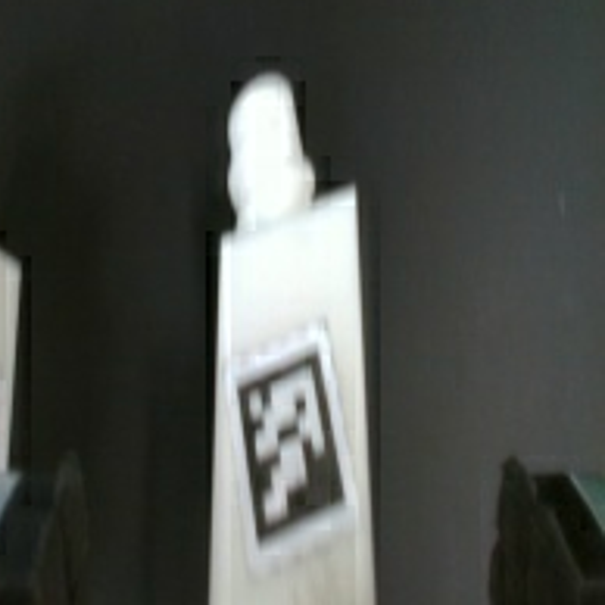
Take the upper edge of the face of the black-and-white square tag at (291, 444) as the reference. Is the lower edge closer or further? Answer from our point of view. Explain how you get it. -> Normal (right, down, forward): [0.10, -0.38, -0.92]
Result: Closer.
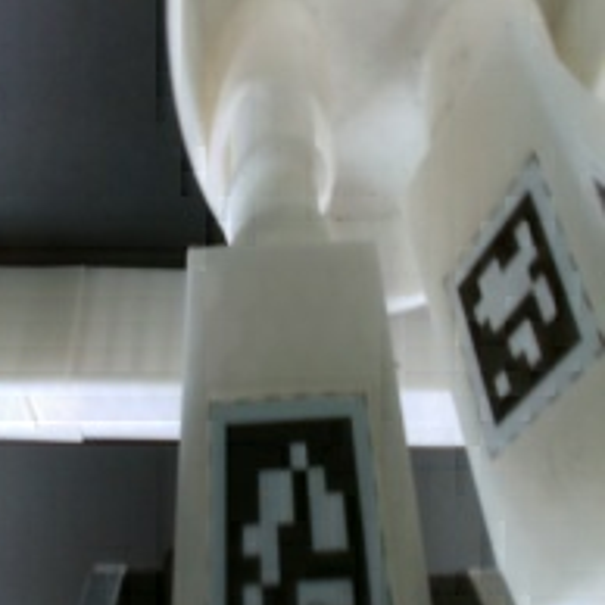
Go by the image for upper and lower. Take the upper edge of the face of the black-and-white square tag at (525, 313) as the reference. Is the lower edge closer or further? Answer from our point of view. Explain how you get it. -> Normal (right, down, forward): [-0.79, -0.14, -0.60]
Result: Closer.
